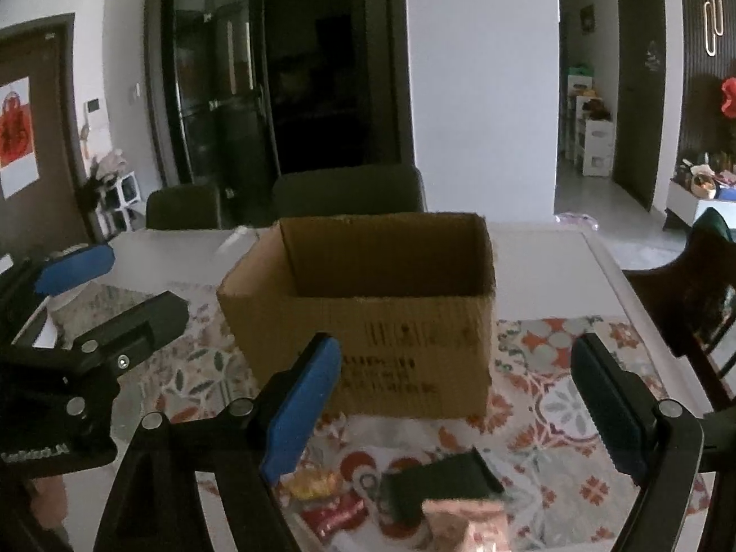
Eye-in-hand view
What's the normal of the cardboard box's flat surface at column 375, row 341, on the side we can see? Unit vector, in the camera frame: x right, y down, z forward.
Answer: (-0.23, 0.57, -0.79)
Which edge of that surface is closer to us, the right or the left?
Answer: Right
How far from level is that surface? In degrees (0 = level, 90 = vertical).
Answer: 88 deg
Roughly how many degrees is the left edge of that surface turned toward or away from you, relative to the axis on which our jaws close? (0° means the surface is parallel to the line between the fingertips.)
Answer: 1 deg away
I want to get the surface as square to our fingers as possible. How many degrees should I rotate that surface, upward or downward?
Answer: Turn it 14 deg up
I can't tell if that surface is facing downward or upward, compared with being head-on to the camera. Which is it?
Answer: Down
